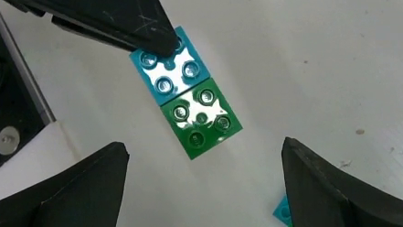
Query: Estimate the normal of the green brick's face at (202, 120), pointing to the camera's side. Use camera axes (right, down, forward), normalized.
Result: (-0.04, -0.08, -1.00)
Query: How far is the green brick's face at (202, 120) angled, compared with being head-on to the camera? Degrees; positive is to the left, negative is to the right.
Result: 2
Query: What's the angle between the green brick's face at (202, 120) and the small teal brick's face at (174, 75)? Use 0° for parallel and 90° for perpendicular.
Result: 2°
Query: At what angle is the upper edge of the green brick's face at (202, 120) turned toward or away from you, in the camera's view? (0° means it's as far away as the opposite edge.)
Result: 3° away from me
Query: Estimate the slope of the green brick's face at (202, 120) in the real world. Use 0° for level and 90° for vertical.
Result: 21°
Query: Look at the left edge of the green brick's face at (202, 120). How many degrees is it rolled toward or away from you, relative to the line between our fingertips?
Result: 1° toward me
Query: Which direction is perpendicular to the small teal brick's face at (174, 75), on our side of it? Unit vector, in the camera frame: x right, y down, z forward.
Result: (-0.02, -0.05, -1.00)
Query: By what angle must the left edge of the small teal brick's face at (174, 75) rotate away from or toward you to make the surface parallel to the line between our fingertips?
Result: turn it 2° away from me
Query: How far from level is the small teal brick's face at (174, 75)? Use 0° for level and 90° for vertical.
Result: 23°
